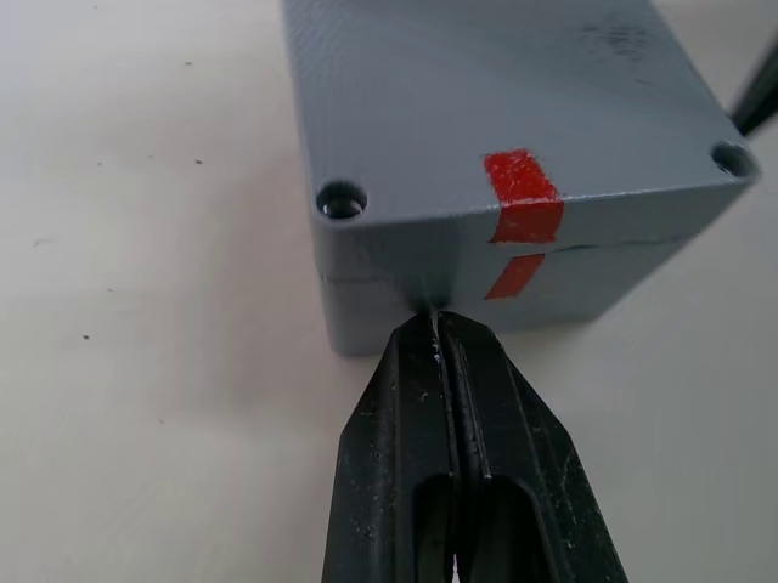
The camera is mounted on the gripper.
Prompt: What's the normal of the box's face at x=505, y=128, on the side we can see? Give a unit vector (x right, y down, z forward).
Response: (0.04, -0.46, -0.89)

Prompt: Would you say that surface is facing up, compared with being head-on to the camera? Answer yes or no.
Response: Yes.

